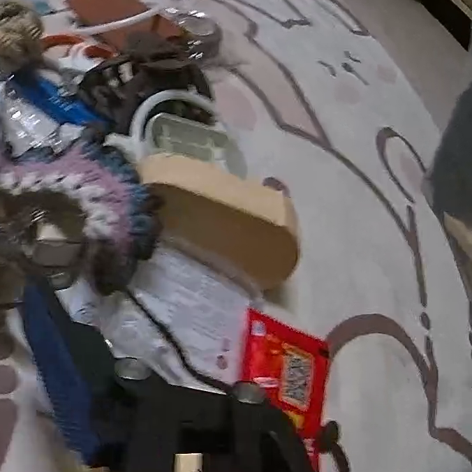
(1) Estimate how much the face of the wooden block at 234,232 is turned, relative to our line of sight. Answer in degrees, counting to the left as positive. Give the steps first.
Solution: Normal (right, down, forward): [0.02, 0.59, -0.80]
Result: -1
